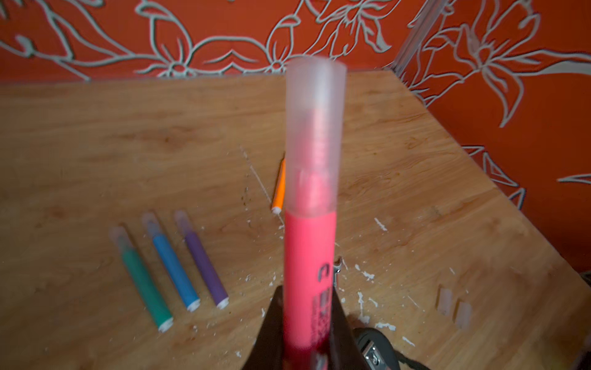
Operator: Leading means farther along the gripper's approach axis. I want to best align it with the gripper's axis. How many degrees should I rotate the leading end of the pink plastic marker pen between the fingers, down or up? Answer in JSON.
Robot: {"turn": "down", "degrees": 75}
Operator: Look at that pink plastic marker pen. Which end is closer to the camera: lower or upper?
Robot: upper
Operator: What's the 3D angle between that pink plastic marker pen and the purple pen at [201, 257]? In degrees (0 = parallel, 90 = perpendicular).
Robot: 51 degrees
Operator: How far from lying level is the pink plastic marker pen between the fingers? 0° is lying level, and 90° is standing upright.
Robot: 44 degrees
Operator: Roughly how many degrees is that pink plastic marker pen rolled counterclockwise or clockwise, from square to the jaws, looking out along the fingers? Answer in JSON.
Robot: {"direction": "none", "degrees": 0}
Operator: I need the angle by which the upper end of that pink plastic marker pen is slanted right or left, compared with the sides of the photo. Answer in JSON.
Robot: {"direction": "right", "degrees": 1}
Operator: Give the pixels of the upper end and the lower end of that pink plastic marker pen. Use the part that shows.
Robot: [312, 57] and [308, 369]
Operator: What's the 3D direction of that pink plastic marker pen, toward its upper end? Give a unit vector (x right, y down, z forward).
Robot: [0.00, -0.97, -0.22]
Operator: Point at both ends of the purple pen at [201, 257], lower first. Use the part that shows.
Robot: [225, 307] and [177, 210]
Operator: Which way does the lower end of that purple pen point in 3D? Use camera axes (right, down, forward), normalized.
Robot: [0.60, 0.72, -0.34]
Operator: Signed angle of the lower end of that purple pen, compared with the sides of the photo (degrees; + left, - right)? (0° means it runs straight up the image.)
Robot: -26
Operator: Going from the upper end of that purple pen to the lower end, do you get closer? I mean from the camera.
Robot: yes
